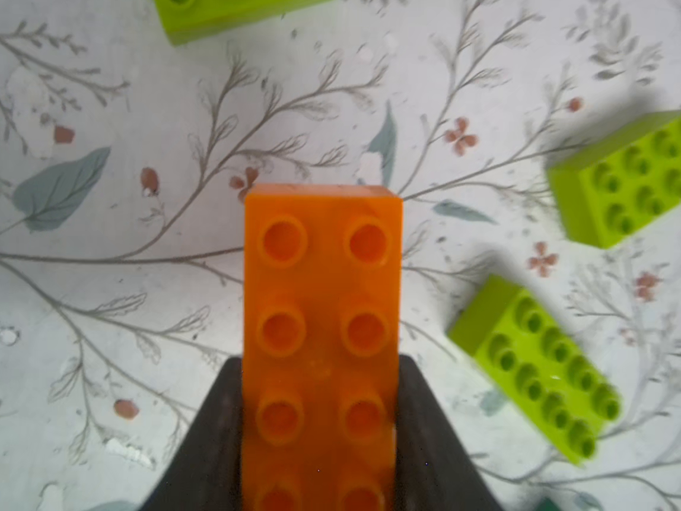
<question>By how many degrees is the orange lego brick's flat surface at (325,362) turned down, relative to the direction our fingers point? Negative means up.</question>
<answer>-29</answer>
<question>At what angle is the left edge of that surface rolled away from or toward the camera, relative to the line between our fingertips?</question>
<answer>toward by 4°</answer>
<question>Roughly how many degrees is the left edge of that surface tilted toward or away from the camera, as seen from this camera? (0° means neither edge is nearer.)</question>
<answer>toward by 4°</answer>
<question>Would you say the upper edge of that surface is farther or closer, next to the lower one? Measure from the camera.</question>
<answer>closer</answer>
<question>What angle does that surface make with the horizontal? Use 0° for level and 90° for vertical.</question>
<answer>9°</answer>
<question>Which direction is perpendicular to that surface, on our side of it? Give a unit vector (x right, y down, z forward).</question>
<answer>(0.10, 0.20, -0.97)</answer>
